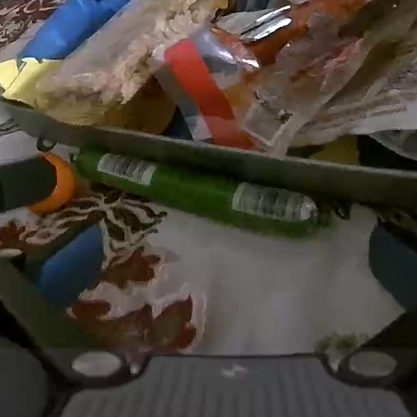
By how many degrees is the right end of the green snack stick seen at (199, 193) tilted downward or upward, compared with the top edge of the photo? Down by 15 degrees
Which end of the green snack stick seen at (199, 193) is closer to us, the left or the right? Right
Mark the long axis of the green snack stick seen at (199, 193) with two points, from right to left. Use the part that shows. (326, 224) and (74, 158)
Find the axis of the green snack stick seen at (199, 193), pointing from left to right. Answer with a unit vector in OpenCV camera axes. [0.86, 0.24, -0.45]
